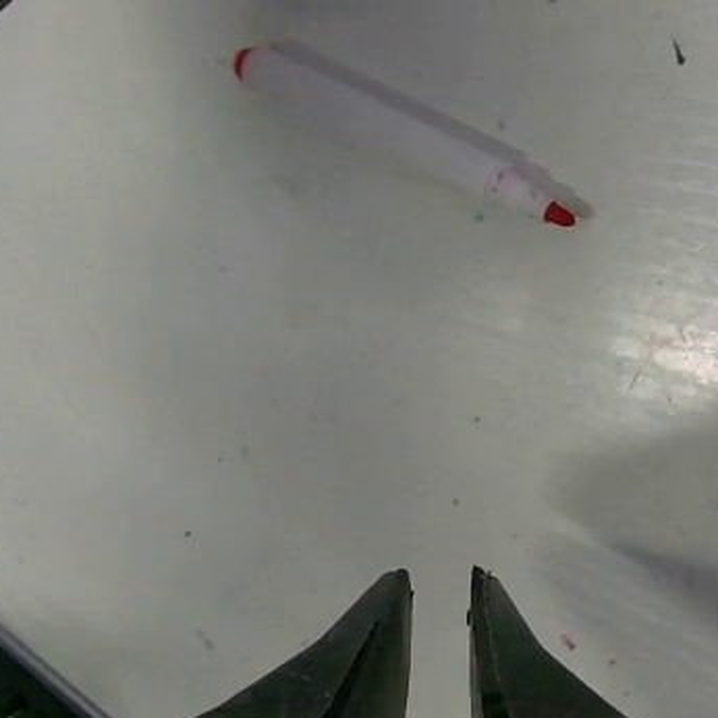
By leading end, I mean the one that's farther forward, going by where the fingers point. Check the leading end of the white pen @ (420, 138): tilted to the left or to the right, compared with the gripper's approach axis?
to the left
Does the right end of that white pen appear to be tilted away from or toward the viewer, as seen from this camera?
toward the viewer
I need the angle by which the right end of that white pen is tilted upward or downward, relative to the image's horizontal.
25° downward
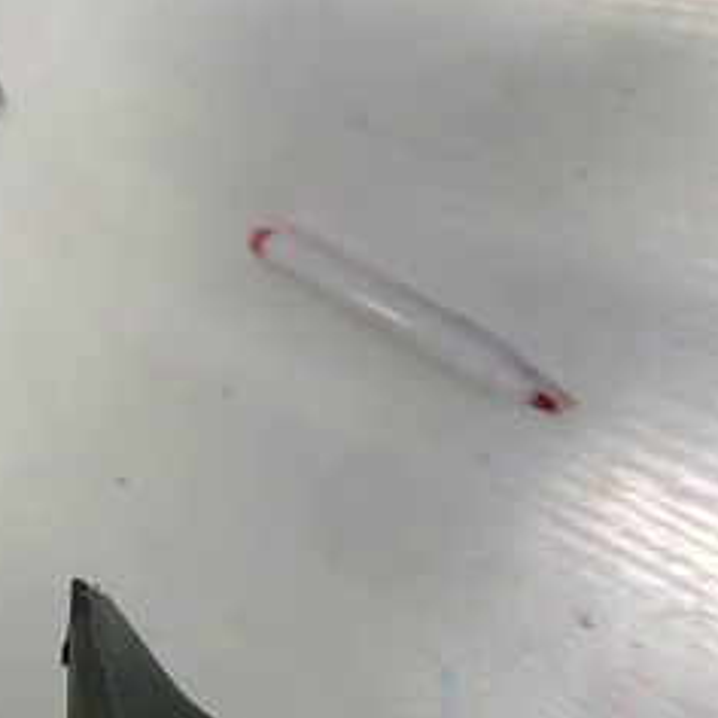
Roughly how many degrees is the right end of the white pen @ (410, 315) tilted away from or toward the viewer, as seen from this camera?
31° toward the viewer
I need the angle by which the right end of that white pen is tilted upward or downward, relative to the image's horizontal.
29° downward
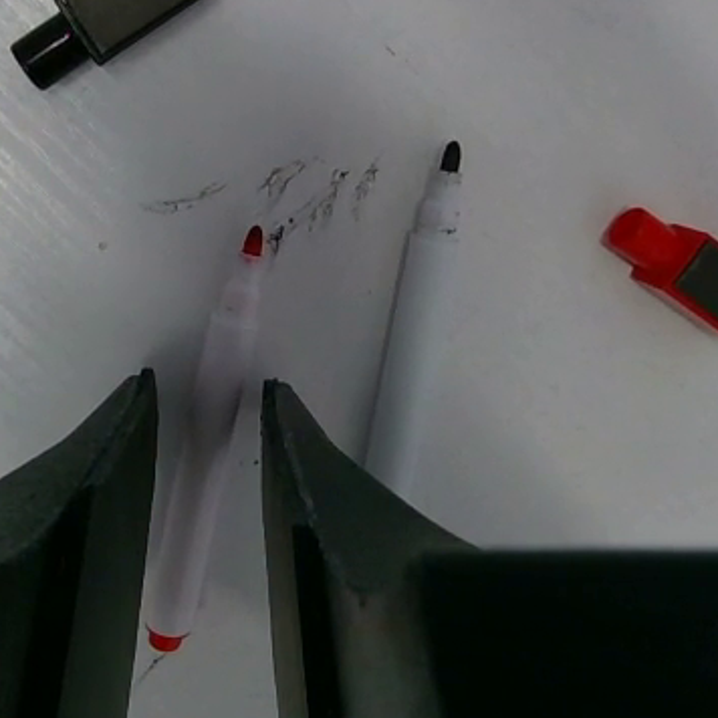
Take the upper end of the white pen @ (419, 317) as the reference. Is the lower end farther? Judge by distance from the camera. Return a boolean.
true
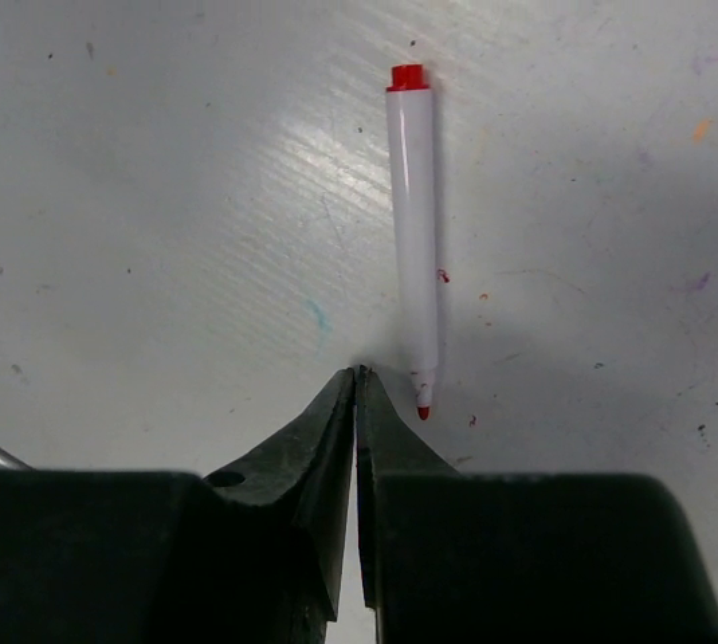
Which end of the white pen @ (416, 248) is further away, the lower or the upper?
the lower end
